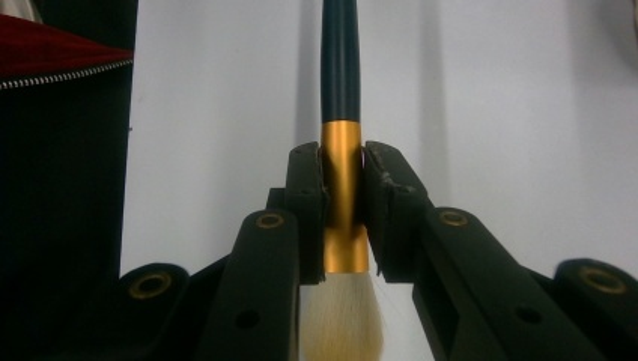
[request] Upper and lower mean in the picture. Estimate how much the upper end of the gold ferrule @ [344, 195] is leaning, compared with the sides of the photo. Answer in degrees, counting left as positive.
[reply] 2
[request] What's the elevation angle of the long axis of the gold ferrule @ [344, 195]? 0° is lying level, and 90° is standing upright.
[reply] 1 degree.
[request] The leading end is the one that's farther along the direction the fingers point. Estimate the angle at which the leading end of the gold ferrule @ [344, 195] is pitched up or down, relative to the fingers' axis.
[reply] 62 degrees up.
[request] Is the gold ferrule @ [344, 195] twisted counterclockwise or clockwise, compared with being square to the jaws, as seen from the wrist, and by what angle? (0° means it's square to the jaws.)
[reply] 2 degrees counterclockwise.
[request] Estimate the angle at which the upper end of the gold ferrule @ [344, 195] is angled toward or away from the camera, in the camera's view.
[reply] 8 degrees away from the camera.
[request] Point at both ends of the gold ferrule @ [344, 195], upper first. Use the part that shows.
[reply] [341, 120] and [347, 271]
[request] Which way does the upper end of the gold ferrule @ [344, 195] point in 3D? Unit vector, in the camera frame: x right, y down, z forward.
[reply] x=-0.03, y=-0.98, z=0.18
